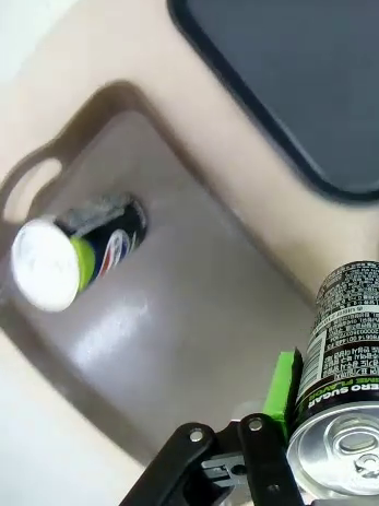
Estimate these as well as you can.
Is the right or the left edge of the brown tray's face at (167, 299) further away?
left

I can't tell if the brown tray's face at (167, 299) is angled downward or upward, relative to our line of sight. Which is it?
down

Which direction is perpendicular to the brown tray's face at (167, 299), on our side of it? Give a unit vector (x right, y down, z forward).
[-0.28, 0.32, -0.90]

